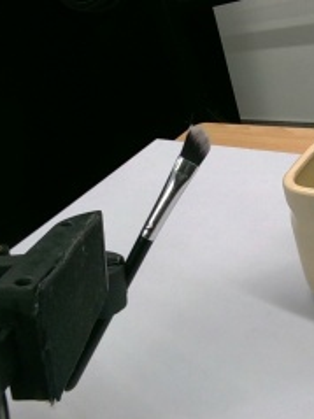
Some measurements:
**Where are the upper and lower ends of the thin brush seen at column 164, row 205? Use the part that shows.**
column 206, row 130 and column 122, row 281

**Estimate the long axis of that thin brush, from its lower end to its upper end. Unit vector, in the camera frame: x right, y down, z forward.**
[0.46, -0.84, -0.31]

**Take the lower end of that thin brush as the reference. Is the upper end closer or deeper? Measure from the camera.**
closer

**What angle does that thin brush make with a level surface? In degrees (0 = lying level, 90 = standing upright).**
39°

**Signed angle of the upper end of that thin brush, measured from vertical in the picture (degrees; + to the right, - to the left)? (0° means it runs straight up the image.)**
29

